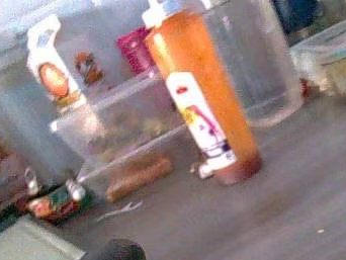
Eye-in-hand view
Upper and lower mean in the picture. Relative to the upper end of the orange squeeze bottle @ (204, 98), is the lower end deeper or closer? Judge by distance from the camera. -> deeper
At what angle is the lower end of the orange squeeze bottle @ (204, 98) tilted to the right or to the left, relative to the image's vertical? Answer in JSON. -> {"direction": "right", "degrees": 25}
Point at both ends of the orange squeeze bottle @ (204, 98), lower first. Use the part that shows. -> (242, 180) and (161, 3)
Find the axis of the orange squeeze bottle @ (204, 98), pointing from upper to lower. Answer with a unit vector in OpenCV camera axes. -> [0.44, 0.88, 0.17]
